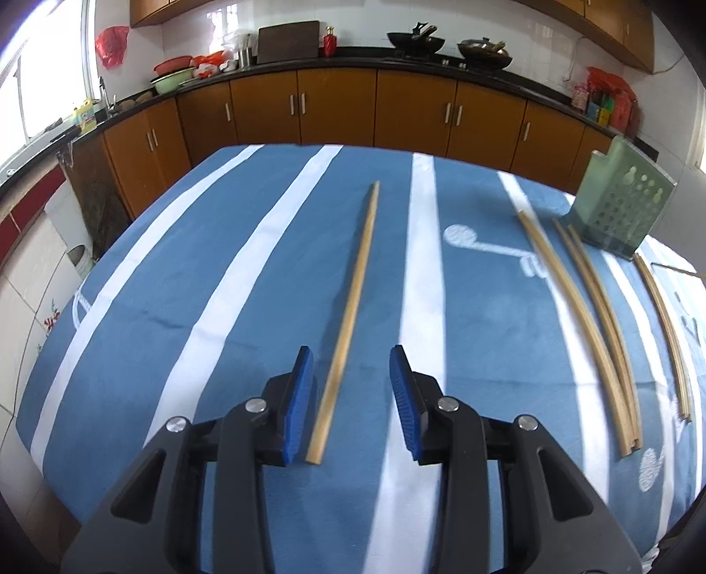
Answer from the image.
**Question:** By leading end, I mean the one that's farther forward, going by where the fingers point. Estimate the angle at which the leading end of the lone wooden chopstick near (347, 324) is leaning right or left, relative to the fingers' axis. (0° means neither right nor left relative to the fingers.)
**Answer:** 12° right

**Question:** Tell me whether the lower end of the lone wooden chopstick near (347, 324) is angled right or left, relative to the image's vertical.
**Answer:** Left

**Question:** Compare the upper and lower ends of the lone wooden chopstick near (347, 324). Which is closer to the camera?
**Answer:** The lower end

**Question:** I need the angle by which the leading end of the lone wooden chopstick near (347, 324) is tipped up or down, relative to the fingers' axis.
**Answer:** 34° up

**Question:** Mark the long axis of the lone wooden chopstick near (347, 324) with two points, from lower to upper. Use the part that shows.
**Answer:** (314, 464) and (379, 181)

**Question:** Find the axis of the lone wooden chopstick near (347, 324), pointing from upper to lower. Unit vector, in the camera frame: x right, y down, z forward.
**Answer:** (-0.17, 0.74, -0.65)

